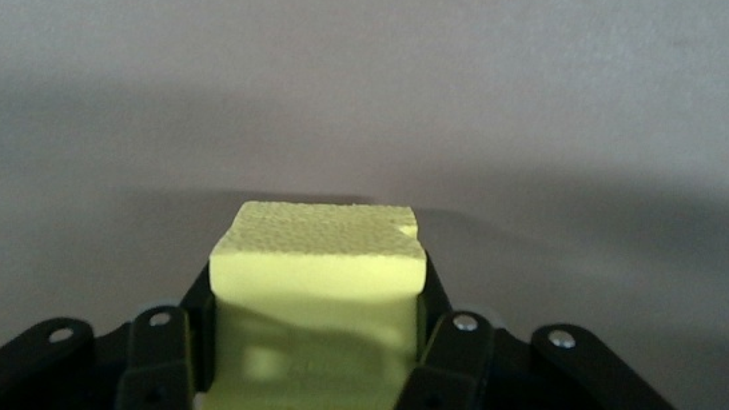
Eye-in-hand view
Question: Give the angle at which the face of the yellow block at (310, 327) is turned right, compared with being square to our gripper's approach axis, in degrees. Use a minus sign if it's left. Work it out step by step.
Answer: Normal (right, down, forward): x=0.07, y=0.26, z=-0.96
Fingers: x=-0.02, y=-0.29, z=0.96
Result: 3

